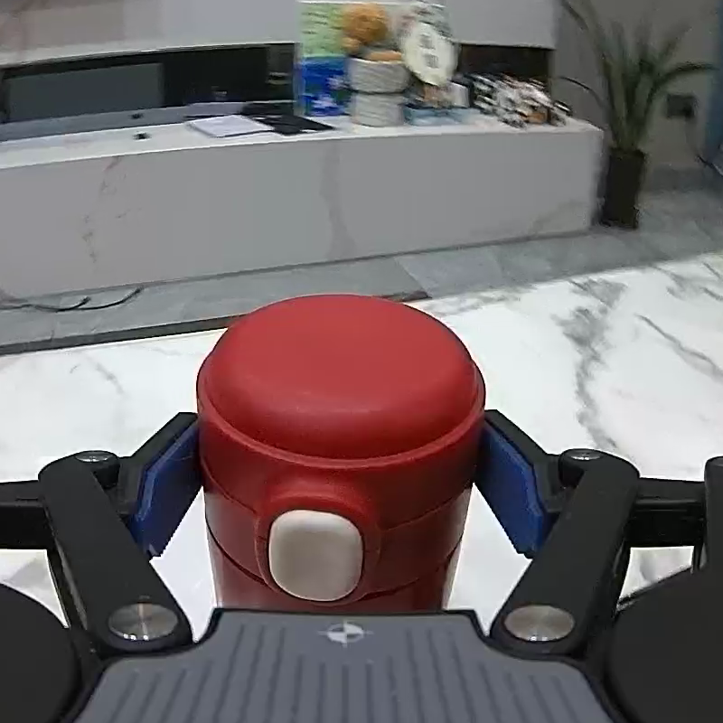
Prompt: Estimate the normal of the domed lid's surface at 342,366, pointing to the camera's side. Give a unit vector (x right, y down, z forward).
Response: [0.05, -0.79, -0.60]

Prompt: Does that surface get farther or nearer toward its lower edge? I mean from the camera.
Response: Nearer.

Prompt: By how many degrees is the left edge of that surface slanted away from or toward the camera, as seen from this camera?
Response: 4° toward.

